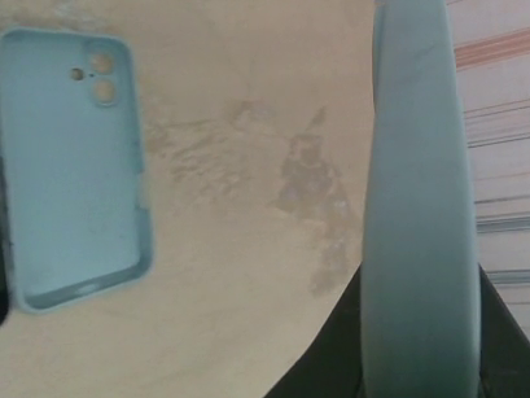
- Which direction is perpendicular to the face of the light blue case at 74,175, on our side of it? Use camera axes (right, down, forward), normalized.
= (0.72, -0.07, -0.69)
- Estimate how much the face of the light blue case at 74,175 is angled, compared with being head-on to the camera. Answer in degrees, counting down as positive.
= -6
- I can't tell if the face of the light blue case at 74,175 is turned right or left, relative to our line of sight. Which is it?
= Right
